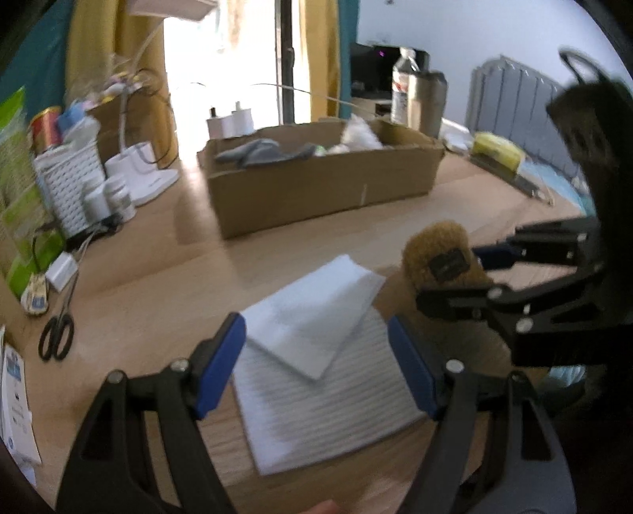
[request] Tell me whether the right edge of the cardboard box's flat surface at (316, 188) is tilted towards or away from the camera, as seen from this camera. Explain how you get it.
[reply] Normal (right, down, forward): [0.37, 0.74, -0.56]
Result: Away
